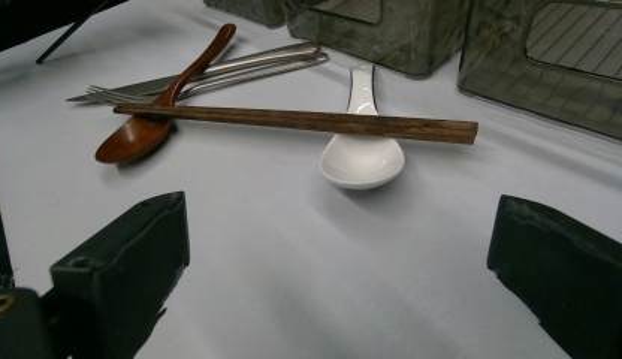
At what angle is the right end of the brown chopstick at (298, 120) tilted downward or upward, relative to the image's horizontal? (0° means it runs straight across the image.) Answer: 4° downward.
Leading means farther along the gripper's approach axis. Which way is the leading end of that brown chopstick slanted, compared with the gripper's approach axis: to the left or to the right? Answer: To the left.
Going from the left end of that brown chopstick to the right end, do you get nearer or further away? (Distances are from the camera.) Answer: Nearer.
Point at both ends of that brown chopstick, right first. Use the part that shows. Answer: (476, 134) and (114, 107)
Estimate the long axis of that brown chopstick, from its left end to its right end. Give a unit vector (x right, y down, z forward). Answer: x=0.92, y=0.14, z=-0.37
